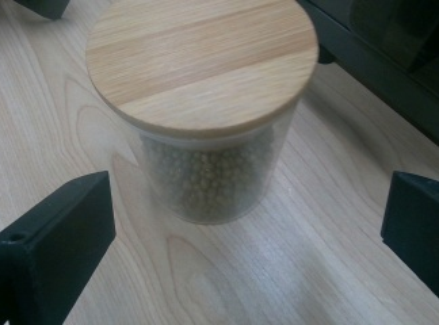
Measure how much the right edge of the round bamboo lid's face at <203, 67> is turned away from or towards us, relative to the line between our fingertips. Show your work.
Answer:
Normal (right, down, forward): x=-0.04, y=-0.45, z=-0.89
Line between the fingertips: x=1.00, y=0.01, z=0.00
Result: Towards by 2 degrees
